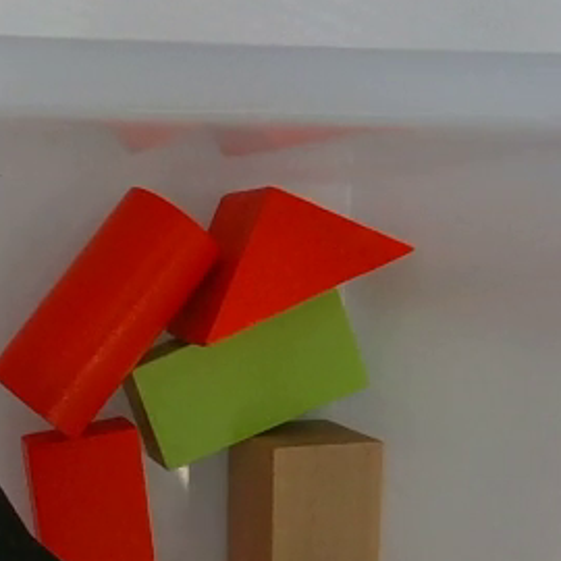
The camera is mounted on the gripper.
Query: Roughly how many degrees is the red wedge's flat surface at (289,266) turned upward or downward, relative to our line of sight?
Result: Down by 3°.
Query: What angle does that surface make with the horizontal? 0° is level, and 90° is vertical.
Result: 14°.
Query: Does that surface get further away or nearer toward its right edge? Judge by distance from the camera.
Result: Further away.
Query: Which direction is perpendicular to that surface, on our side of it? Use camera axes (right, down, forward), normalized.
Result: x=0.45, y=0.07, z=-0.89
